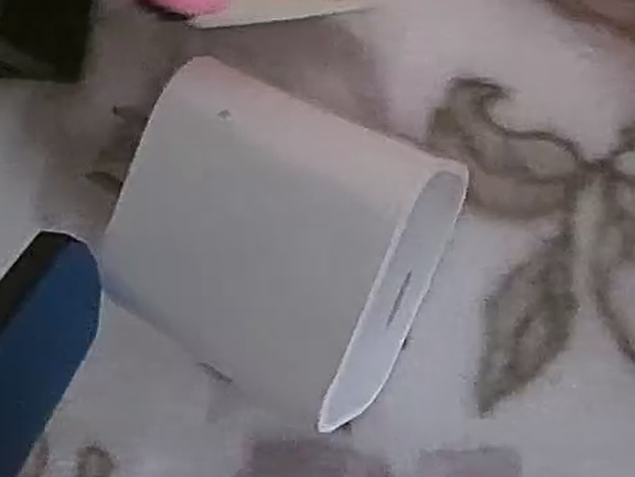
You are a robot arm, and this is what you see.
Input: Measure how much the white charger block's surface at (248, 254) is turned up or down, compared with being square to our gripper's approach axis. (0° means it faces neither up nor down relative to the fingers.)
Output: Up by 28°
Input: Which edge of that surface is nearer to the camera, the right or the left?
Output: Right
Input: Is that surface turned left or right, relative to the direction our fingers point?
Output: Left
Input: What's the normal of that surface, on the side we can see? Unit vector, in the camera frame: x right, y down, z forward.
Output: x=-0.46, y=0.05, z=-0.89
